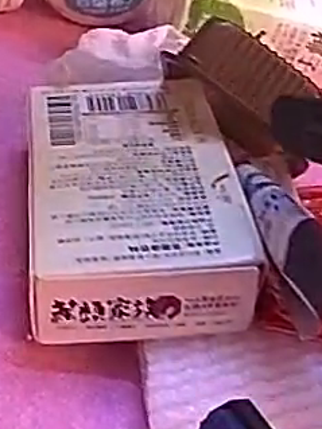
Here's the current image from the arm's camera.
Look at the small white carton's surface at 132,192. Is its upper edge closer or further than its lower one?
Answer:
further
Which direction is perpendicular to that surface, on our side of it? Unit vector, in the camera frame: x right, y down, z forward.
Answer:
(0.03, -0.78, -0.63)
